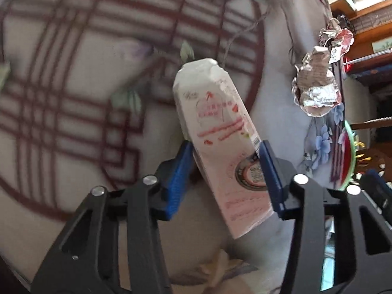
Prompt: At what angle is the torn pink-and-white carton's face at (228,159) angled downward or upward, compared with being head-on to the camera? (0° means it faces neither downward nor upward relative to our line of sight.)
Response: downward by 18°

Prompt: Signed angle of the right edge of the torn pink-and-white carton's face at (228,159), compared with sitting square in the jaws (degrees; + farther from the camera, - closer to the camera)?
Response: 4

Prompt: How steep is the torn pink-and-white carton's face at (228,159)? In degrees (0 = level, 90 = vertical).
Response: 27°

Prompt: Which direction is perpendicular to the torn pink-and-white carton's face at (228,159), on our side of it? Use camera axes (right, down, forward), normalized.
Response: (-0.09, 0.25, -0.97)

